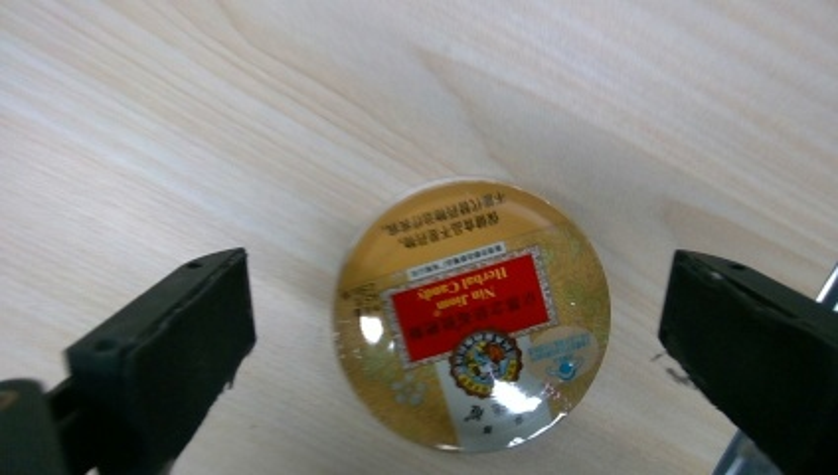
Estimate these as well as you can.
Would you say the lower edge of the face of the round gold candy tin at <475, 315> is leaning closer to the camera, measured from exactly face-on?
No.
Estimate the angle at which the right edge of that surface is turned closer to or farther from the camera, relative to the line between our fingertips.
2 deg farther.
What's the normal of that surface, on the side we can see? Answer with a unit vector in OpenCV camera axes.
(0.04, 0.08, -1.00)
